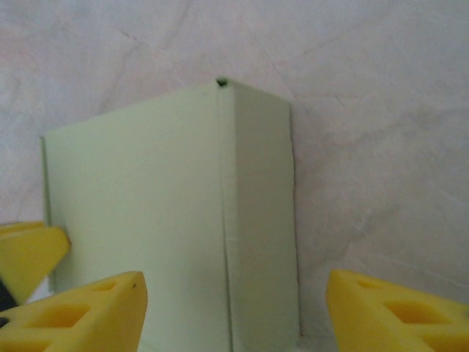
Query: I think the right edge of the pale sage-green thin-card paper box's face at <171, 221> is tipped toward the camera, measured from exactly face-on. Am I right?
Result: Yep
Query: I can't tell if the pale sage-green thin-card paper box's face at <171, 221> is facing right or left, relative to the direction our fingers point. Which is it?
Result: Left
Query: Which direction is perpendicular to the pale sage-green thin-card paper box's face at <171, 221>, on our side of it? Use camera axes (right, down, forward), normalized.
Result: (-0.58, 0.06, -0.81)
